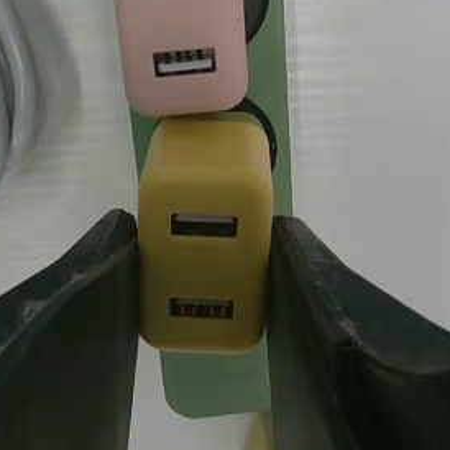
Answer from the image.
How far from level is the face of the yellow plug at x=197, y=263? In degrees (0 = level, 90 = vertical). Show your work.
Normal (right, down, forward): (0.02, 0.37, -0.93)
Up: (0.10, 0.41, -0.91)
Result: 5°
